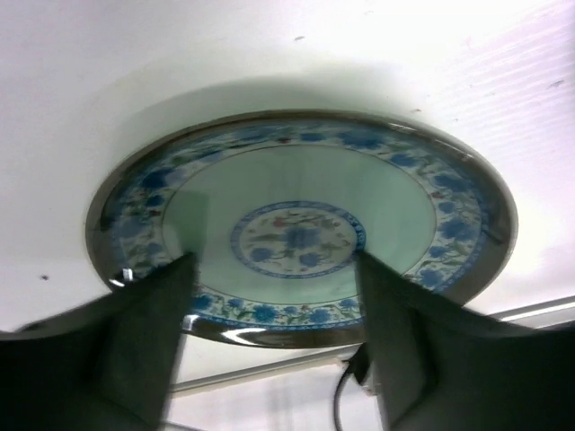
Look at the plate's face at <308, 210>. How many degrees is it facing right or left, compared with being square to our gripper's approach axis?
2° right
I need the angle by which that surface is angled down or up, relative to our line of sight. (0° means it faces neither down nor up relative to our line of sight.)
46° down
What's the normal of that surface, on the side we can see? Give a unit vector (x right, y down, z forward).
[0.04, 0.72, -0.69]
